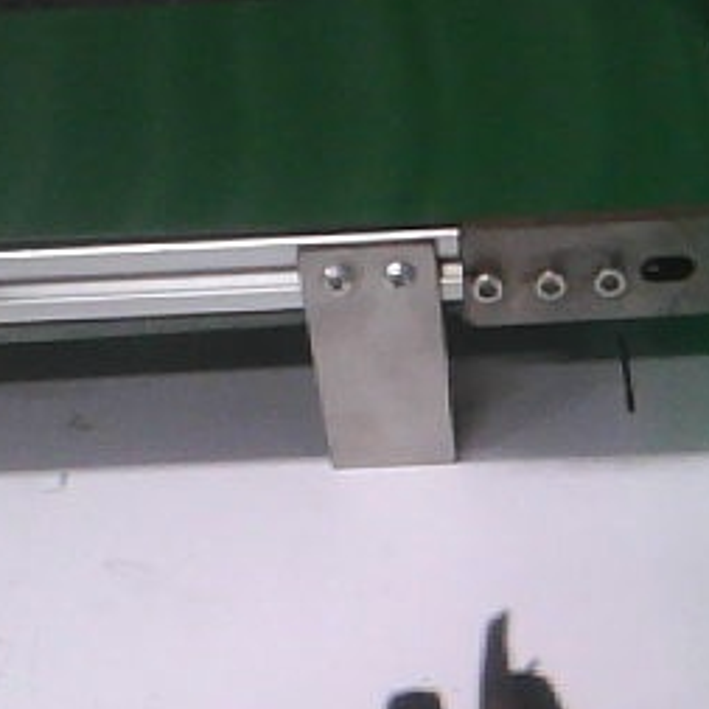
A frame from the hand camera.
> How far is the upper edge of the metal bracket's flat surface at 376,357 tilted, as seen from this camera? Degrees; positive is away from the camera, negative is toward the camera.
-35
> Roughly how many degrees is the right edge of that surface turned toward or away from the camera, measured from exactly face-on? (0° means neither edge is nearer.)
toward by 4°
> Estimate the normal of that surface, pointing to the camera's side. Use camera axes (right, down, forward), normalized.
(-0.06, 0.58, -0.82)
